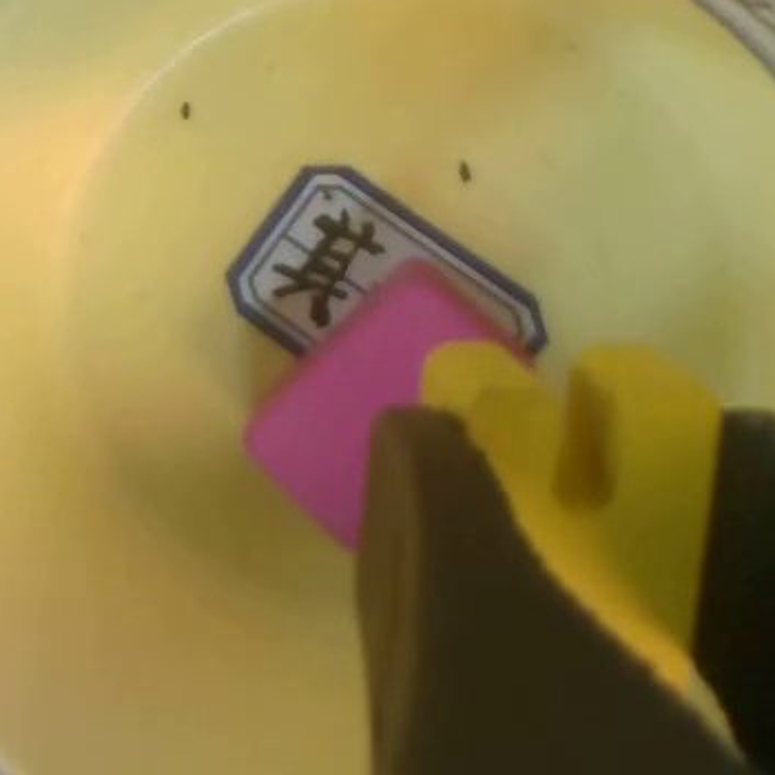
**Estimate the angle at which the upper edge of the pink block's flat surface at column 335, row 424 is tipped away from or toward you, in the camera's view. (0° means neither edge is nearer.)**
Toward by 14°

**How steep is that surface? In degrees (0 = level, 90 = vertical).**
5°

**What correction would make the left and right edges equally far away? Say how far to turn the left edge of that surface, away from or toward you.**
Turn it toward me by 10°

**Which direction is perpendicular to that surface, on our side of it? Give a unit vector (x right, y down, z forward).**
x=-0.13, y=0.21, z=-0.97

